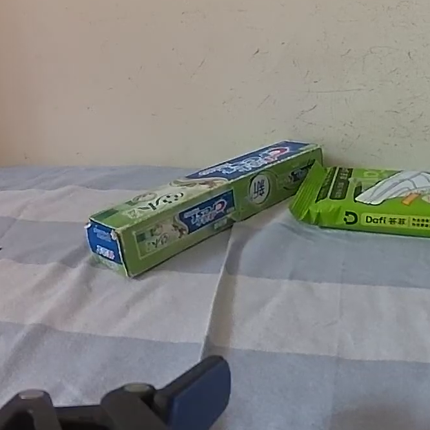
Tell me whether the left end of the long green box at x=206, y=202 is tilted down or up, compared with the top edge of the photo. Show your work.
Ends: left x=94, y=257; right x=321, y=151
Result: down

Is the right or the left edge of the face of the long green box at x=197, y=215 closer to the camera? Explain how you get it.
Normal (right, down, forward): [0.68, 0.13, -0.72]
Result: left

